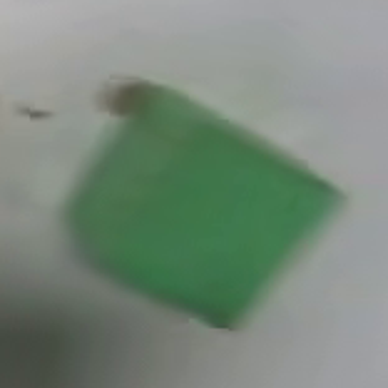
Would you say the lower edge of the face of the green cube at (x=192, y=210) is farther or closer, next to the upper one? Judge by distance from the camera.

farther

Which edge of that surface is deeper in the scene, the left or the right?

the right edge

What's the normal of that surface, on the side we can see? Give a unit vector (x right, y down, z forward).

(0.38, 0.33, -0.86)

